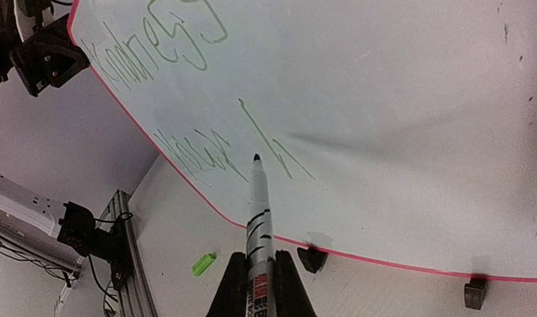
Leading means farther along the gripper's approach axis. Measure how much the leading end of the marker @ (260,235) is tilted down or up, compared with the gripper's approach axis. Down by 3 degrees
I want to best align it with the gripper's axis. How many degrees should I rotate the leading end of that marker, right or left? 0 degrees
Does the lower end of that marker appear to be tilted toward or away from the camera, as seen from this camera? Toward
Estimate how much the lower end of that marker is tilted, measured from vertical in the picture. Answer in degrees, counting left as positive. 0
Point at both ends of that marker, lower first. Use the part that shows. (261,316) and (260,153)
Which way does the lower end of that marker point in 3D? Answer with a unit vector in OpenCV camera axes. (0.03, 0.52, -0.85)
